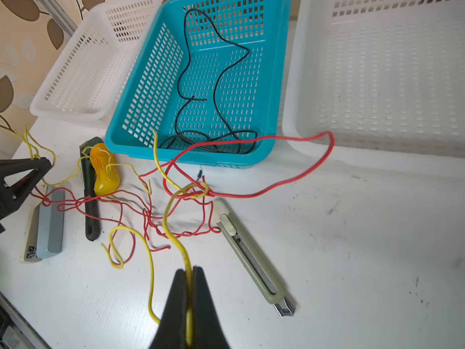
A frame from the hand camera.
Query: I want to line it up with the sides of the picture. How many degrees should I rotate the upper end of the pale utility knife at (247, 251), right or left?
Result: turn it right by 34°
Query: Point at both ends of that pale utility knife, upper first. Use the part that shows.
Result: (213, 200) and (291, 316)
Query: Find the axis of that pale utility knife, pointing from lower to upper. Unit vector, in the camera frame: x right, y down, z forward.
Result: [-0.59, -0.72, 0.37]
